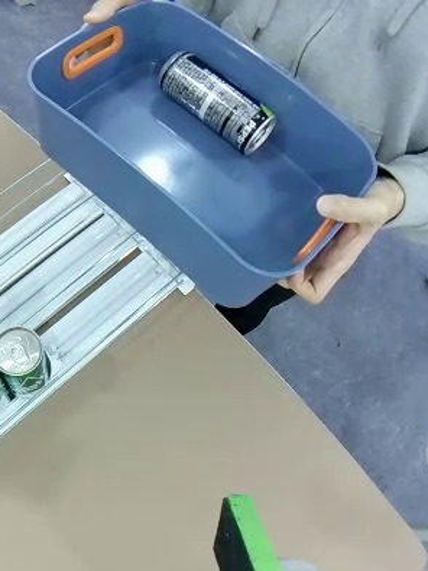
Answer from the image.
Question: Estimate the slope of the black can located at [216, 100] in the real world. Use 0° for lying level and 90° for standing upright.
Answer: 1°.

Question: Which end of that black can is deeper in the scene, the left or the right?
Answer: The left end.

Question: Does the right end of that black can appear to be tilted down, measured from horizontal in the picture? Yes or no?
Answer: Yes.

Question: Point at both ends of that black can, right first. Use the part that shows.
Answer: [266, 139] and [164, 64]

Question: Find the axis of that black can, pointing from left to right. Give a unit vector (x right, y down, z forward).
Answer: (0.73, 0.68, -0.10)

